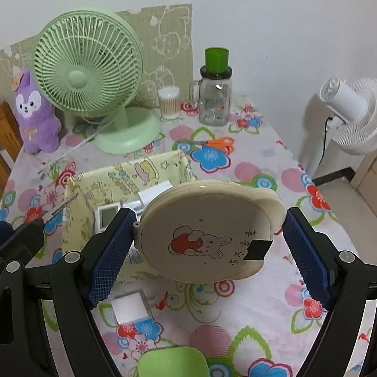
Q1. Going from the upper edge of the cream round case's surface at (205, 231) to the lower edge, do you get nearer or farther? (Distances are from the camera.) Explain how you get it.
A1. Normal (right, down, forward): [0.04, 0.48, -0.87]
Result: farther

